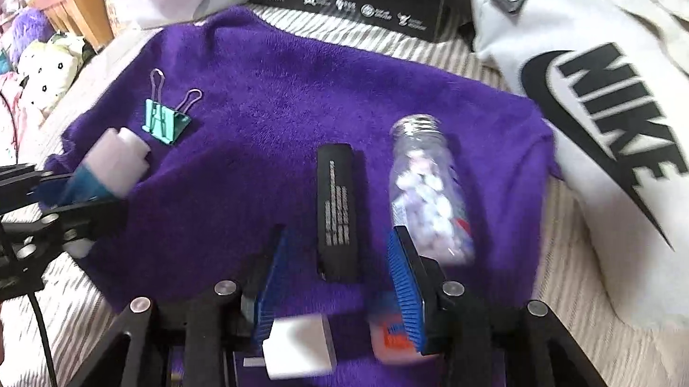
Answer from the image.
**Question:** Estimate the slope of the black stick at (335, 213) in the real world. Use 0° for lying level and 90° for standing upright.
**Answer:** 0 degrees

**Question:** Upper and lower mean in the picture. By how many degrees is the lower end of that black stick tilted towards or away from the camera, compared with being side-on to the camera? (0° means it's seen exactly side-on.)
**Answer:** towards by 21 degrees

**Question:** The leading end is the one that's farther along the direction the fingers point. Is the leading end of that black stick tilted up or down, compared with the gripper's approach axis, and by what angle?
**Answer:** up by 45 degrees

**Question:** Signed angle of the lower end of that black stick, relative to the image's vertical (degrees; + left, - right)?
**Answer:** 0

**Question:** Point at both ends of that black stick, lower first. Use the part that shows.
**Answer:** (336, 283) and (335, 143)

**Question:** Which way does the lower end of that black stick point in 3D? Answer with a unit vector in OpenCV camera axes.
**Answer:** (0.02, 0.92, -0.40)

